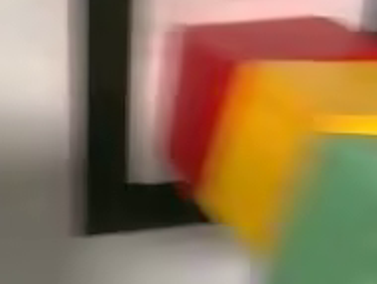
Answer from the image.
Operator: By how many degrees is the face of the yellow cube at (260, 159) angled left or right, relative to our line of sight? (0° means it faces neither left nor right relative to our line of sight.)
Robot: left by 64°
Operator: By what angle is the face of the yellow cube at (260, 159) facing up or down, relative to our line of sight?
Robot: down by 1°
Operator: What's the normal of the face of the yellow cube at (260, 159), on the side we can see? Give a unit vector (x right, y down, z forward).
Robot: [-0.93, 0.01, -0.38]
